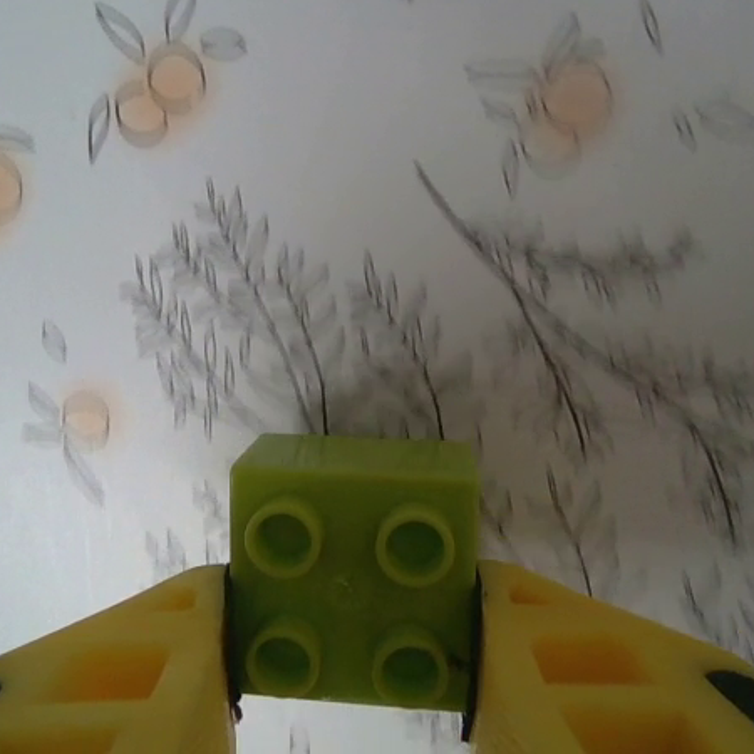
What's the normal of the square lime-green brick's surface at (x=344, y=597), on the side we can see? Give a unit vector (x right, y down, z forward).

(0.01, 0.08, -1.00)

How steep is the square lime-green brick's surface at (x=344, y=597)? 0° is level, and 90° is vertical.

7 deg

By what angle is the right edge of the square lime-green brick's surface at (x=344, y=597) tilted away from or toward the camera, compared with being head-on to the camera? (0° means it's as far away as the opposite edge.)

Toward the camera by 3 deg

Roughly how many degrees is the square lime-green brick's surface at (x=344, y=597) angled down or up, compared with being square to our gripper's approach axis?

Up by 23 deg

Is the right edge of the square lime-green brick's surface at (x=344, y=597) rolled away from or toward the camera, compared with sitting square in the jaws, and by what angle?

Toward the camera by 3 deg

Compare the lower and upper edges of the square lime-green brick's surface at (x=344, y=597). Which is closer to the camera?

The upper edge

